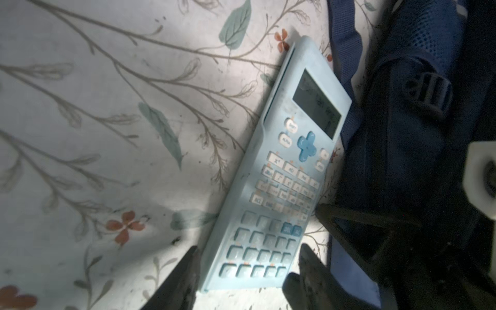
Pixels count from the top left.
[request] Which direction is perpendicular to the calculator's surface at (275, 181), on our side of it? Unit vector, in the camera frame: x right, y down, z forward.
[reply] [0.54, 0.15, -0.83]
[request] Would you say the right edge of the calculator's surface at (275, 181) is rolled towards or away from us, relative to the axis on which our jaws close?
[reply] Away
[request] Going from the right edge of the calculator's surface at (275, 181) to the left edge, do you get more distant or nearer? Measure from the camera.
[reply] Nearer
